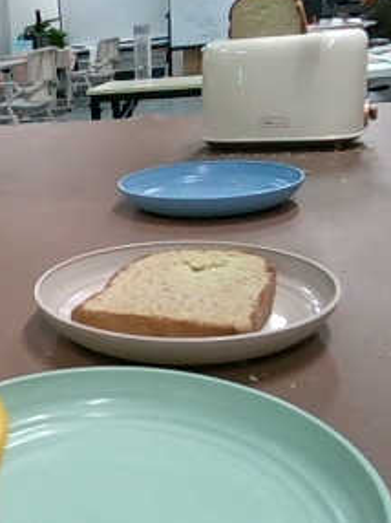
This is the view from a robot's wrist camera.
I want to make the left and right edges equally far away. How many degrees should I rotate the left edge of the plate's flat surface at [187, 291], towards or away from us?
Turn it towards us by 3 deg
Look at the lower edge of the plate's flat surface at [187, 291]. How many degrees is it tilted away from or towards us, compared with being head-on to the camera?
Towards us by 70 deg
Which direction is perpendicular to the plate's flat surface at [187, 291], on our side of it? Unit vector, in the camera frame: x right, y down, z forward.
[-0.02, -0.95, -0.31]
